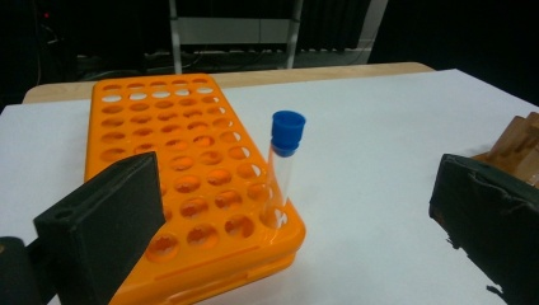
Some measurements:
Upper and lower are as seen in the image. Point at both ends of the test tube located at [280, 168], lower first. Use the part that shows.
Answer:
[272, 228] and [288, 110]
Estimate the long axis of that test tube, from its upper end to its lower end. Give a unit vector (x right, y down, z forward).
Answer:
[-0.07, 0.76, 0.64]
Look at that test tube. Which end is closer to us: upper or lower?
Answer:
The upper end.
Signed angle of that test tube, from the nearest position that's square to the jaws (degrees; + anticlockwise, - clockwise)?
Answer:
-4
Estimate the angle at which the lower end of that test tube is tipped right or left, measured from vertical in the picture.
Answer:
Left by 8°.
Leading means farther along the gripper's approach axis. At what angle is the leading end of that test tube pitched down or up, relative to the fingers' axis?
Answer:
Down by 67°.
